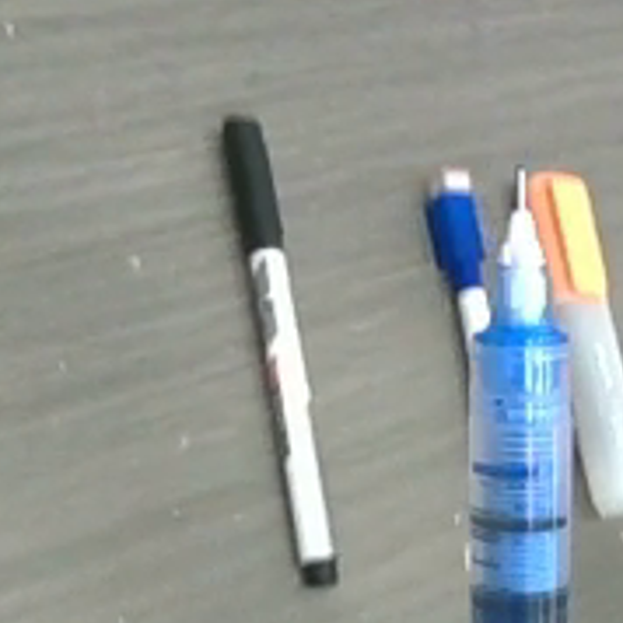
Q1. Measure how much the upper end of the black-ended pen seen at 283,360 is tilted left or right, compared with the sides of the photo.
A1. Left by 10°.

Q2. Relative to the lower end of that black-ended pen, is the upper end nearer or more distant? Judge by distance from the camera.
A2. More distant.

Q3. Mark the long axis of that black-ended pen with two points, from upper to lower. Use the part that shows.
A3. 240,116 and 323,586

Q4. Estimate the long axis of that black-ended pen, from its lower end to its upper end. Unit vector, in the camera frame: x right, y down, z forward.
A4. x=-0.15, y=-0.92, z=0.36

